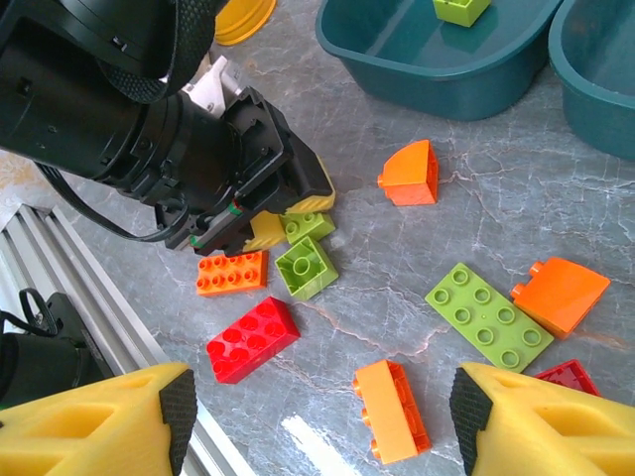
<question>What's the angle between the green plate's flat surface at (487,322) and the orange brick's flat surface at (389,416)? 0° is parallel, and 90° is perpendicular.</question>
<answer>1 degree</answer>
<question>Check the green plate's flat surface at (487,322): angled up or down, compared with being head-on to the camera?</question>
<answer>up</answer>
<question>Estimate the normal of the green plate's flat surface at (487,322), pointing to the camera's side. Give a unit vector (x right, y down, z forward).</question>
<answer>x=-0.46, y=-0.36, z=-0.81</answer>
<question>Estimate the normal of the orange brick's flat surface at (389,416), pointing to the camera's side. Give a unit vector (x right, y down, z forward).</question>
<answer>x=-0.45, y=-0.35, z=-0.82</answer>
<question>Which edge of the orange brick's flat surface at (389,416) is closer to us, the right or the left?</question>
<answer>the right edge</answer>
